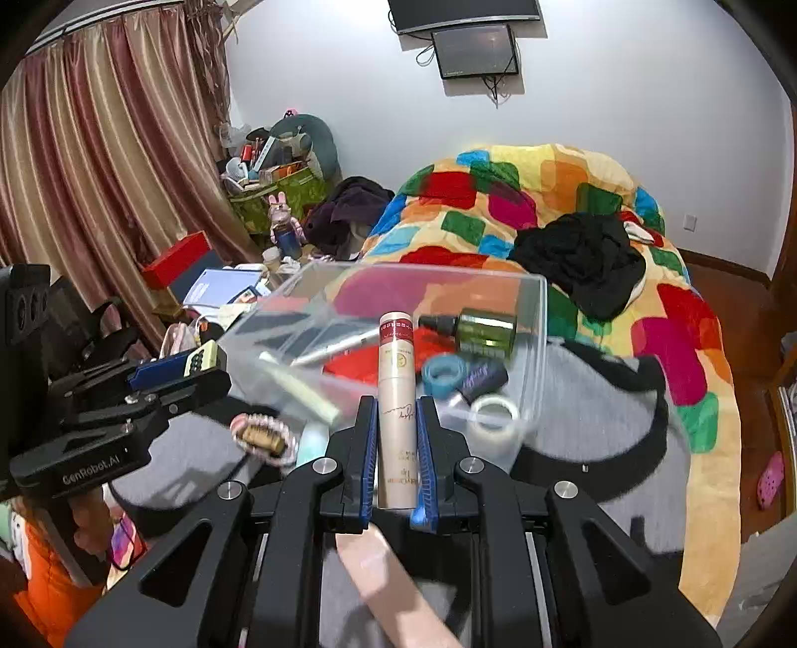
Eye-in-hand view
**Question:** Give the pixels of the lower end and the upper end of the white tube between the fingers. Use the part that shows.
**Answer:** (397, 508) and (395, 312)

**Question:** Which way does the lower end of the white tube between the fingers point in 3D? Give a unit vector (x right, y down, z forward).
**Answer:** x=0.02, y=0.86, z=-0.52

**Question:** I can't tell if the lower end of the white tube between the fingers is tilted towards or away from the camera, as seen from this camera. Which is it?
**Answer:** towards

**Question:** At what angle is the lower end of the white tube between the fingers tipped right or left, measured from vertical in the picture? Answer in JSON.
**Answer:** {"direction": "right", "degrees": 1}

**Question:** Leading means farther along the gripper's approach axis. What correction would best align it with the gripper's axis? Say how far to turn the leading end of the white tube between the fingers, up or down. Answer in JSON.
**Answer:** {"turn": "down", "degrees": 45}

